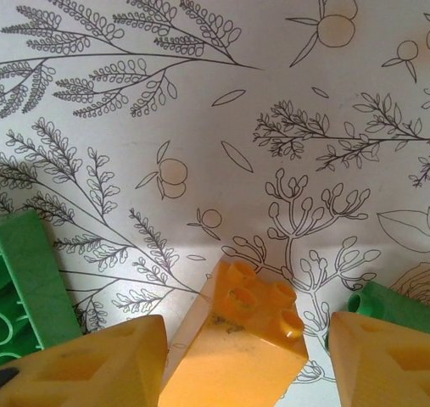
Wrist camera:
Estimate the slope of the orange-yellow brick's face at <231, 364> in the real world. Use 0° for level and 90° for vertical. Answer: 5 degrees
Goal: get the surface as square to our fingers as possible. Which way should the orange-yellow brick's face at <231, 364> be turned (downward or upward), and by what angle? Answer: turn it 3 degrees downward
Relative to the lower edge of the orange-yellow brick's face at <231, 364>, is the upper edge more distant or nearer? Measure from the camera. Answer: nearer
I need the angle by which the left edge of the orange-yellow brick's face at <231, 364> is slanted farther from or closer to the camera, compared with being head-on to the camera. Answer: 3 degrees farther from the camera
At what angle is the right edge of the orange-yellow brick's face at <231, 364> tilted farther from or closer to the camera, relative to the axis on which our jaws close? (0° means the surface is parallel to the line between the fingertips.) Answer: 1 degree closer to the camera
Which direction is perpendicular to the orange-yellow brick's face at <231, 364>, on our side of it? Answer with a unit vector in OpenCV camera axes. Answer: [-0.09, 0.37, -0.93]
